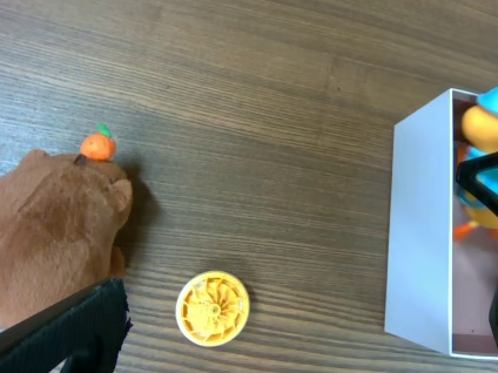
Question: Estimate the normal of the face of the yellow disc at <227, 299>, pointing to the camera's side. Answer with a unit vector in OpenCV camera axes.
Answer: [0.19, -0.25, -0.95]

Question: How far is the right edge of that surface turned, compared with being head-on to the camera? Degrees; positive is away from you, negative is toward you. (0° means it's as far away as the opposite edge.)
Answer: 8

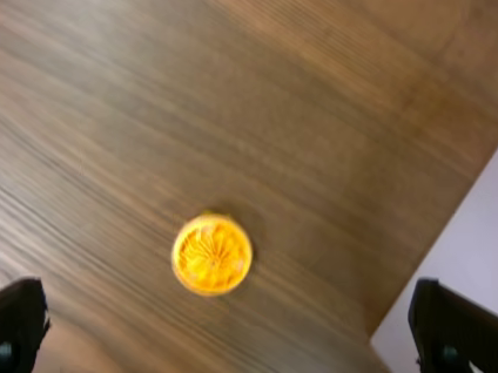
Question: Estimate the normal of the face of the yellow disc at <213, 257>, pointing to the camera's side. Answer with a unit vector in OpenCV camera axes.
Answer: [0.15, 0.14, -0.98]

